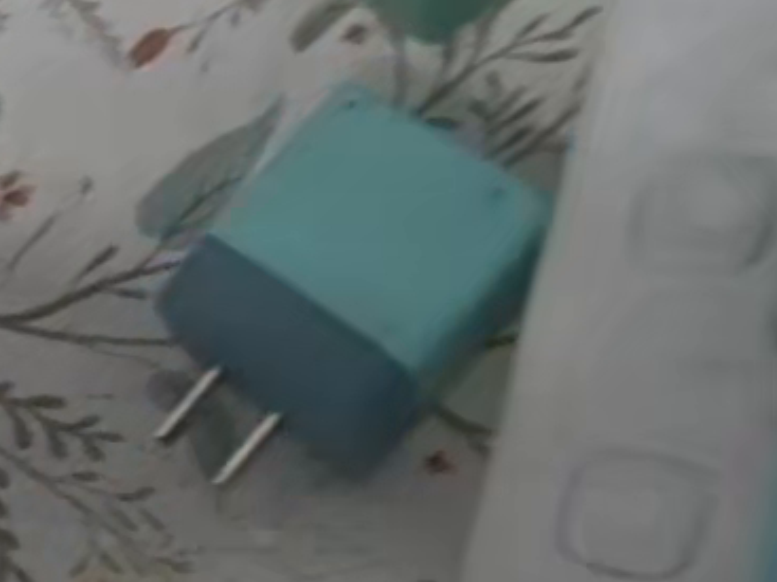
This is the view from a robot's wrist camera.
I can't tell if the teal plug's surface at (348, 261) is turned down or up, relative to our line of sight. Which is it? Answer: up
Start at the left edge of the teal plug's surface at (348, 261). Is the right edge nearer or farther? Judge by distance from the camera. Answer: nearer
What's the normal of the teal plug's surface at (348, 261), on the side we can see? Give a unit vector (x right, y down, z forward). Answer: [-0.10, -0.40, -0.91]
